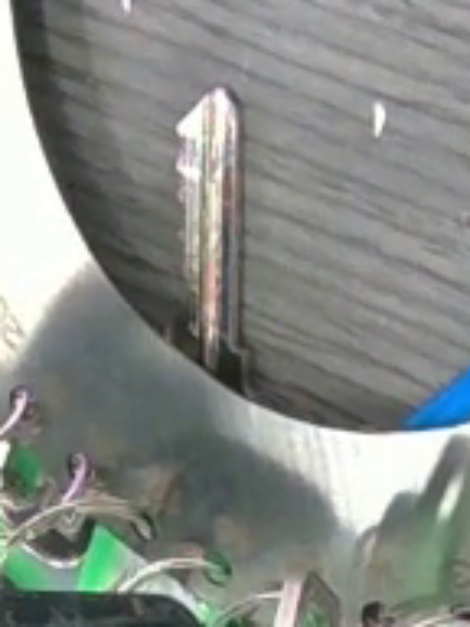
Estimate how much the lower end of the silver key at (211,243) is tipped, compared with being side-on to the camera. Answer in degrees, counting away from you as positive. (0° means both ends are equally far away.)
9

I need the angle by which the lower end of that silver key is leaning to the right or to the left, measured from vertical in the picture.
right by 1 degree

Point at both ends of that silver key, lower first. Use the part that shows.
(214,387) and (207,89)

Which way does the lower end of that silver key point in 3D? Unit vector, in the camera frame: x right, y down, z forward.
x=0.01, y=0.98, z=0.20

